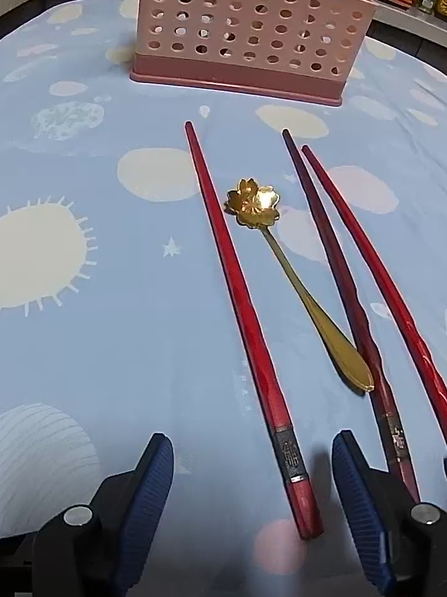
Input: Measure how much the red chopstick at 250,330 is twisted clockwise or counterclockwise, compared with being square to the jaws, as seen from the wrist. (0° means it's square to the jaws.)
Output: 20° counterclockwise
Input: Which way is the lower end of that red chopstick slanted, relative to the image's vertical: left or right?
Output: right
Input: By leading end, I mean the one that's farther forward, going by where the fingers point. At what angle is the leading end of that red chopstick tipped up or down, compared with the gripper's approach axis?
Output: 46° up
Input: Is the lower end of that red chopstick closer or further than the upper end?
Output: closer
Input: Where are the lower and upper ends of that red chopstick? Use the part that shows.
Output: 314,538 and 186,122
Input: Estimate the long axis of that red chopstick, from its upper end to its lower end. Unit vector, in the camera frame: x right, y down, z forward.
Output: x=0.22, y=0.80, z=-0.56
